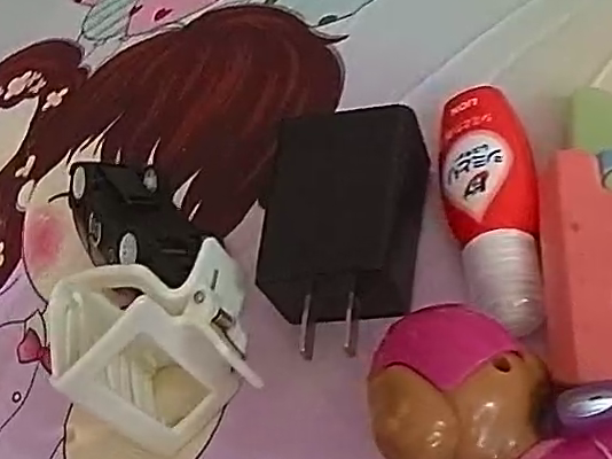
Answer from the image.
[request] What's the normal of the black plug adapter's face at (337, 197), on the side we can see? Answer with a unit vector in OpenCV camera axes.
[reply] [-0.38, -0.50, -0.78]
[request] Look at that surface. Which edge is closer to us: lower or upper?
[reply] the lower edge
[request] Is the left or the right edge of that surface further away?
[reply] the left edge
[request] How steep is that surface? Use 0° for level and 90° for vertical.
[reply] 7°
